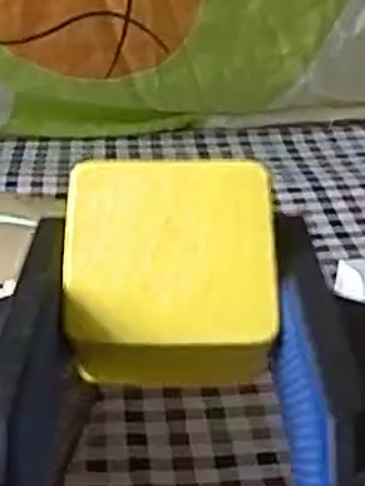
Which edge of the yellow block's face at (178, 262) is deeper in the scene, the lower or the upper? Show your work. Normal (right, down, forward): (-0.03, -0.37, -0.93)
Result: upper
